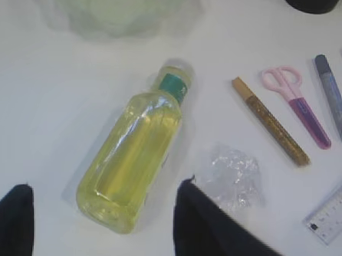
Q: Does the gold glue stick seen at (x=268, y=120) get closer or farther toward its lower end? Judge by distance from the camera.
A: closer
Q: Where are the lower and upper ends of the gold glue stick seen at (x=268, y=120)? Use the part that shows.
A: (x=306, y=165) and (x=234, y=79)
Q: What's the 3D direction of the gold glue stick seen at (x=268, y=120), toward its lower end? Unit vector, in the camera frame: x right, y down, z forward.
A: x=0.48, y=0.77, z=-0.42
